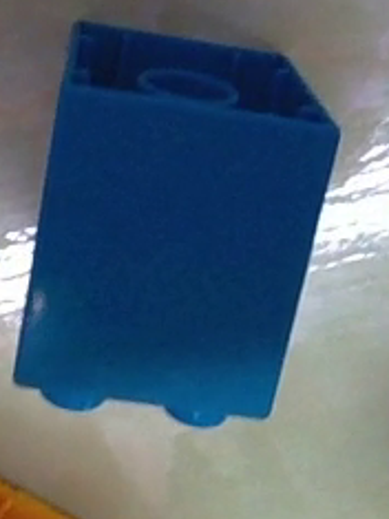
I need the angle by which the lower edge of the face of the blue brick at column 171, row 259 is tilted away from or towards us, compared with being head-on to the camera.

28° away from us

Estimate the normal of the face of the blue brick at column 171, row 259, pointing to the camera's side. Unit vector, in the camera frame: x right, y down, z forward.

(0.11, 0.47, -0.87)

